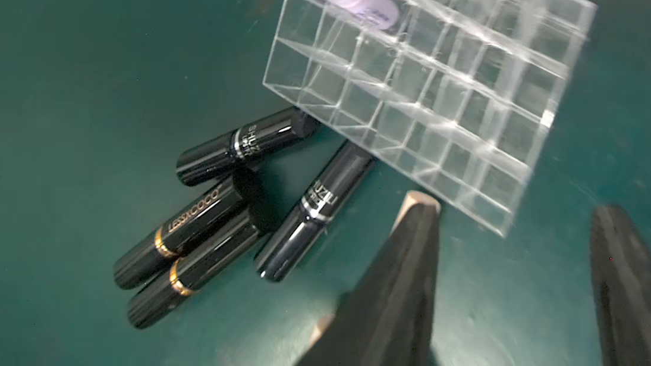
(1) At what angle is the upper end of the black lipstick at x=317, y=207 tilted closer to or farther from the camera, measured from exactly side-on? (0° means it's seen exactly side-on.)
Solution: closer to the camera by 26 degrees
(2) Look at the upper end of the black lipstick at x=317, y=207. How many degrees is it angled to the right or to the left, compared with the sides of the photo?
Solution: to the right by 37 degrees
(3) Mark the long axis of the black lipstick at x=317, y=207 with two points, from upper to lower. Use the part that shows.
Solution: x=361, y=147 and x=264, y=278
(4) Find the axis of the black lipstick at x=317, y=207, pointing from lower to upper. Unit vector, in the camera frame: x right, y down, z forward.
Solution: x=0.56, y=-0.73, z=-0.40
